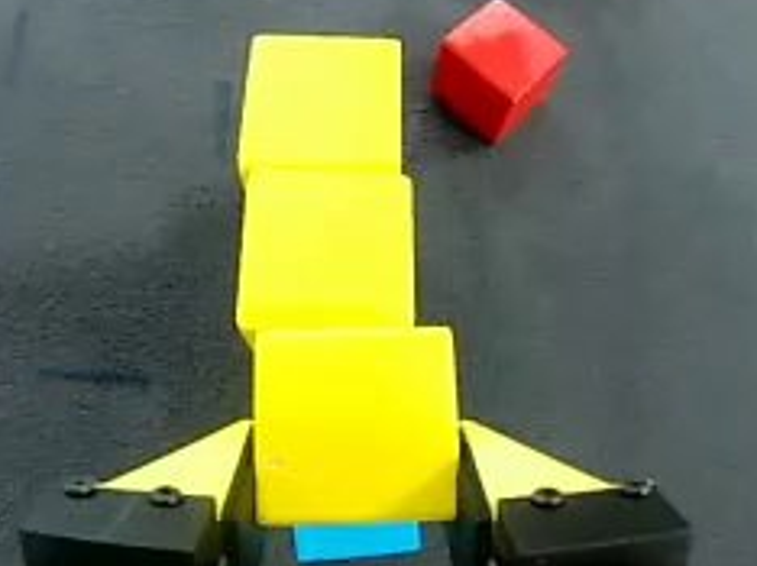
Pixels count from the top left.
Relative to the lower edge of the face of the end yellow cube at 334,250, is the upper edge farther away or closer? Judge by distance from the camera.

Farther away

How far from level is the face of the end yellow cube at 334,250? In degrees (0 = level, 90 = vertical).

2 deg

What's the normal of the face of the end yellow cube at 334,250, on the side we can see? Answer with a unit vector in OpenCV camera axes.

x=0.09, y=-0.27, z=-0.96

